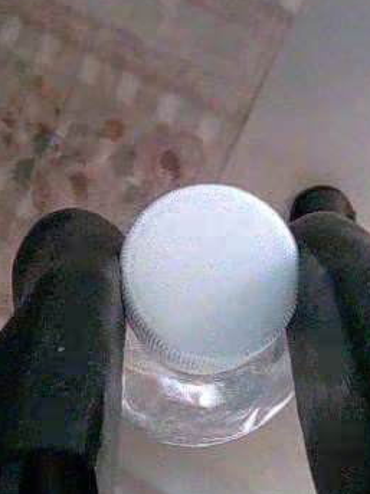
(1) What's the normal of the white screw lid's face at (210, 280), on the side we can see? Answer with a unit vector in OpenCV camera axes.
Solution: (0.09, -0.14, -0.99)
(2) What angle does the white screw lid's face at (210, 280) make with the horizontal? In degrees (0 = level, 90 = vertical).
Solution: 25 deg
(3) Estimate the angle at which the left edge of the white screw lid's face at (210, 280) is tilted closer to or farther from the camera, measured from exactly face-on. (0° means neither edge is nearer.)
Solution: closer to the camera by 8 deg
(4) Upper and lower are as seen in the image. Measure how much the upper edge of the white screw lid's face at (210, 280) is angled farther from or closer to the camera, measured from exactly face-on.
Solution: farther from the camera by 5 deg
